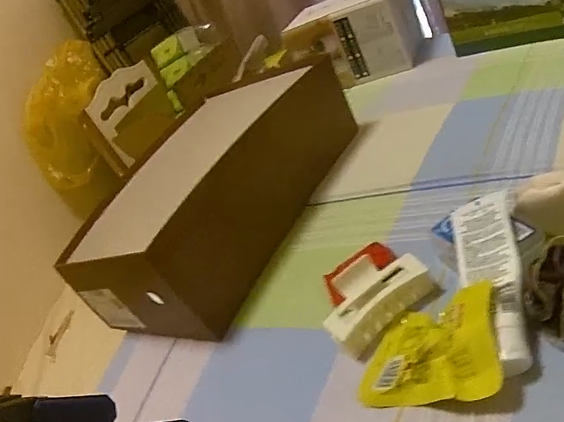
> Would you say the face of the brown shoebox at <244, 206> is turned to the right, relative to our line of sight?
Yep.
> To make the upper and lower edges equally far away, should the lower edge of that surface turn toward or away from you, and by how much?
Turn it away from me by 4 degrees.
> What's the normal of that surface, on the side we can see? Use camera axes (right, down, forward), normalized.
(0.74, -0.04, -0.67)
